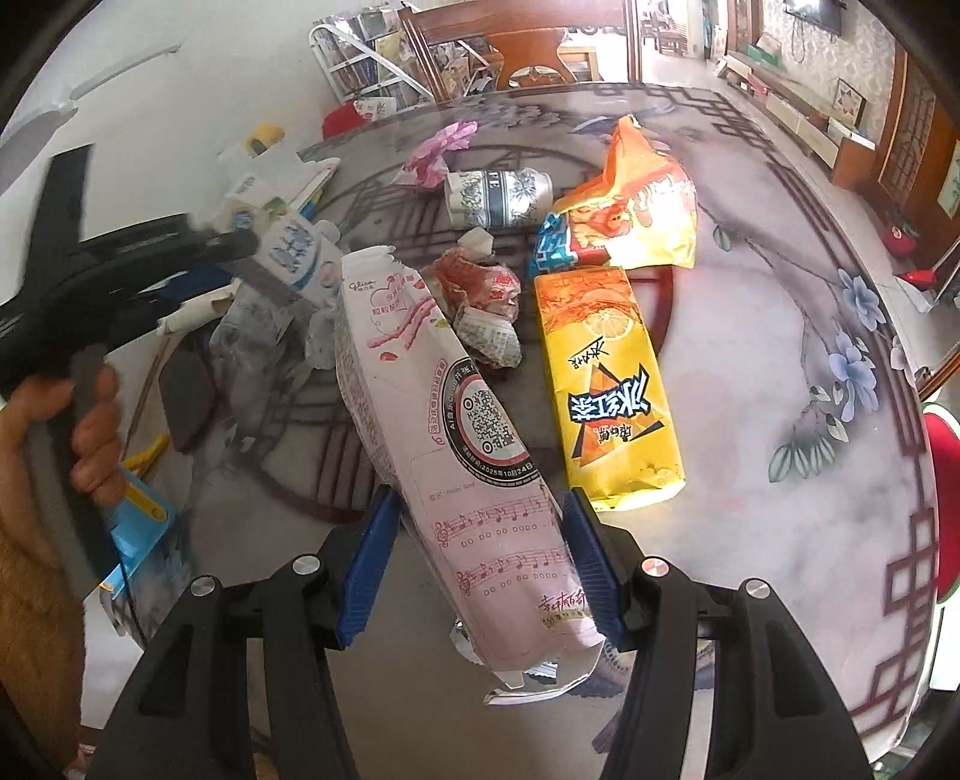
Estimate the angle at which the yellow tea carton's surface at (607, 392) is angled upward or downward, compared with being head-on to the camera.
up by 25°
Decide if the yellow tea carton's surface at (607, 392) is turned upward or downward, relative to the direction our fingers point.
up
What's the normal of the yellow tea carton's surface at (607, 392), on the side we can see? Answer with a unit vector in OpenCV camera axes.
x=-0.25, y=-0.42, z=-0.87
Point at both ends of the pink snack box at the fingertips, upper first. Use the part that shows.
(352, 252) and (574, 688)
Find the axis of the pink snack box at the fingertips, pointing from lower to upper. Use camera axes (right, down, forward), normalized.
x=-0.46, y=-0.82, z=0.35
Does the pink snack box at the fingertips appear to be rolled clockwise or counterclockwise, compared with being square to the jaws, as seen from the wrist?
CCW
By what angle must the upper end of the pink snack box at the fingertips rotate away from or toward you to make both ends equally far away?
turn it toward me by 17°
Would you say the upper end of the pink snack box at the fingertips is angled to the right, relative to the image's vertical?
no
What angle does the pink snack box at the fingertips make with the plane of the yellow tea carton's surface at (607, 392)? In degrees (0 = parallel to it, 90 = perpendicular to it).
9°
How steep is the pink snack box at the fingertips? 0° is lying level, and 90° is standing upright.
10°
